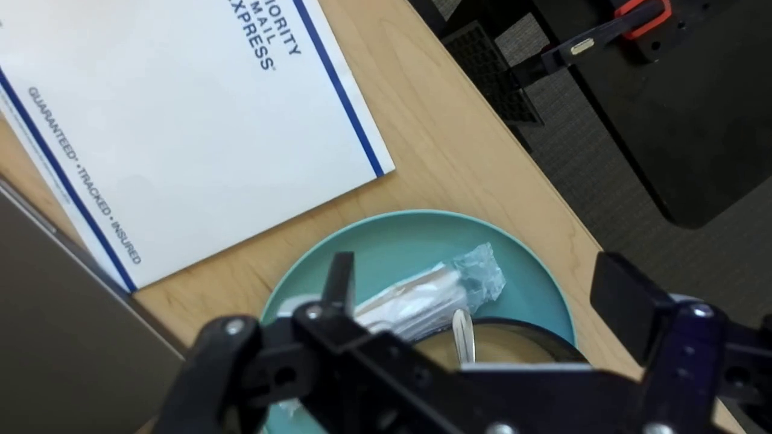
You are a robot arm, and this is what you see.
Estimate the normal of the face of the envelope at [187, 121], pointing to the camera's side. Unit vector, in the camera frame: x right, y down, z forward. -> (0.06, 0.16, -0.98)
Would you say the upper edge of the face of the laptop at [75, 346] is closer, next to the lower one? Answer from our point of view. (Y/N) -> Y
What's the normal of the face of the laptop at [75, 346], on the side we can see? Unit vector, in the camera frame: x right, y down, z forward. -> (0.06, 0.20, -0.98)
